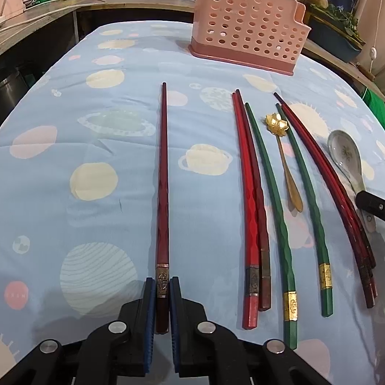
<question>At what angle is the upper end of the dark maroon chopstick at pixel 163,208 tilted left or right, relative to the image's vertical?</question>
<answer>0 degrees.</answer>
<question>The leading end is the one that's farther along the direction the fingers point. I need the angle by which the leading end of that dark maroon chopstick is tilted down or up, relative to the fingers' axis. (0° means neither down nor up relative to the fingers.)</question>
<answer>Up by 50 degrees.</answer>
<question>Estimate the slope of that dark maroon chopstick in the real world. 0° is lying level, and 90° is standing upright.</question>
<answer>0 degrees.</answer>
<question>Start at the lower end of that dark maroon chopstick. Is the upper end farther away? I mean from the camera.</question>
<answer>Yes.</answer>
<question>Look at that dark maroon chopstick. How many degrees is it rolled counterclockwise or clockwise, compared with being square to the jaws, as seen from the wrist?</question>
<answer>Clockwise by 1 degree.</answer>
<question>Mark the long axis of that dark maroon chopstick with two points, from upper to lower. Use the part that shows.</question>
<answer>164,82 and 161,334</answer>
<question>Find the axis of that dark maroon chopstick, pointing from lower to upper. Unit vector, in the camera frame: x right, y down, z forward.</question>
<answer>[-0.06, -0.83, 0.55]</answer>
